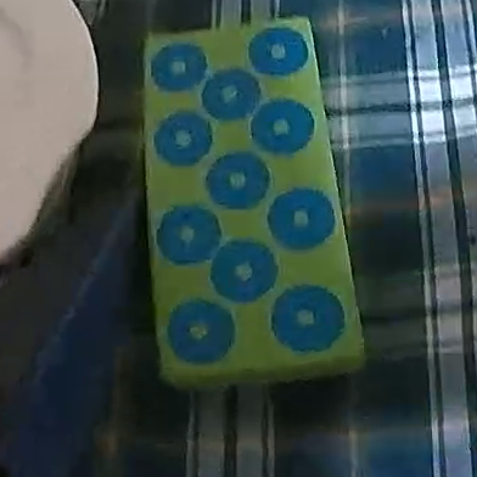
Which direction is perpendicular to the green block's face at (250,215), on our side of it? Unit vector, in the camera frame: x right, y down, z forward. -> x=-0.14, y=-0.30, z=-0.94
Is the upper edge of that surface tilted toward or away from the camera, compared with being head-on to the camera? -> away
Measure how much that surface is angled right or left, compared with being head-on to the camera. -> 8° left
